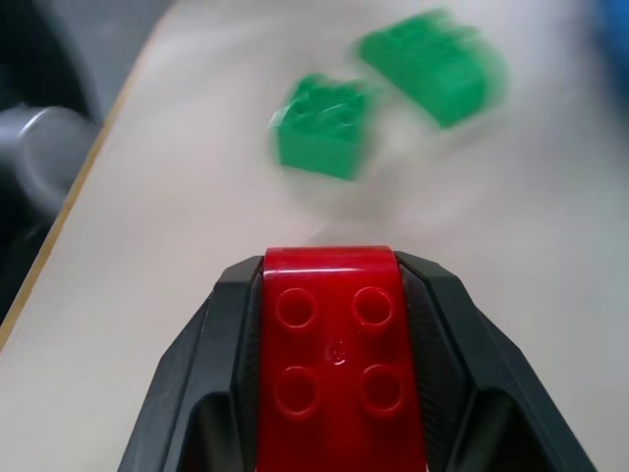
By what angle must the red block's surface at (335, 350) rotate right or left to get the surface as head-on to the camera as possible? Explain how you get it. Normal (right, down, forward): (0.02, -0.47, -0.88)
Result: Turn it left by 4 degrees.
